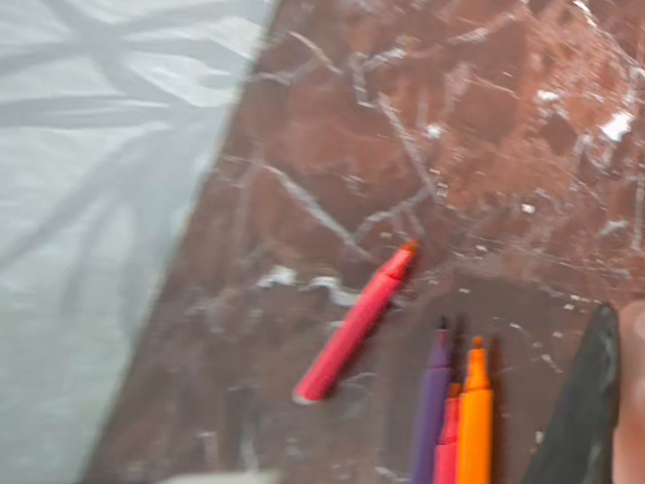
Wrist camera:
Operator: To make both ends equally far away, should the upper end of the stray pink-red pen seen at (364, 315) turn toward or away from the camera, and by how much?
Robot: turn it away from the camera by 32 degrees
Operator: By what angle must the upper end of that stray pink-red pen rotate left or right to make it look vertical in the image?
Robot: turn it left by 34 degrees
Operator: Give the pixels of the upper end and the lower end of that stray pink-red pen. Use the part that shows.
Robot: (415, 240) and (303, 404)
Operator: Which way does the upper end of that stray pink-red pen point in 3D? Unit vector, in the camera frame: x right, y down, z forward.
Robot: (0.47, -0.74, -0.48)
